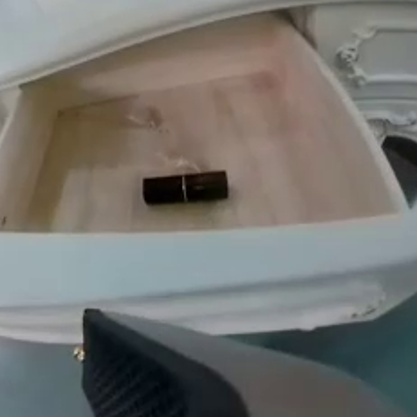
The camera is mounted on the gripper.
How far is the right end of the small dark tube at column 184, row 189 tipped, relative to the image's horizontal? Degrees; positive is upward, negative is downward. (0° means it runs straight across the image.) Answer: 6
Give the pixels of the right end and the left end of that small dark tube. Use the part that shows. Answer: column 227, row 184 and column 142, row 193
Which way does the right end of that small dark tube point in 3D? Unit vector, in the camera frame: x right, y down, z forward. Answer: x=1.00, y=-0.09, z=-0.01
